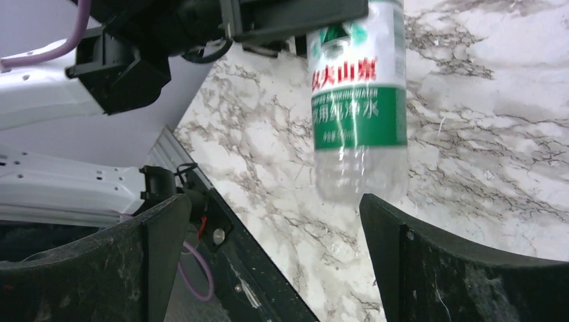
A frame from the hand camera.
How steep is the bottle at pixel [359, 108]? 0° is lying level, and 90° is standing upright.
18 degrees

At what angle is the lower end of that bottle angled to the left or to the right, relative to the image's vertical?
3 degrees right

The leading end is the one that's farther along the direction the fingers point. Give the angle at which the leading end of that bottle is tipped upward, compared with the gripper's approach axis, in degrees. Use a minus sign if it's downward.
42

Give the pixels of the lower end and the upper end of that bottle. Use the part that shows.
[364, 204] and [354, 2]

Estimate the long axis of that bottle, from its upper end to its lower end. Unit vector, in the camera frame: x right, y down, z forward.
(0.05, 1.00, 0.03)

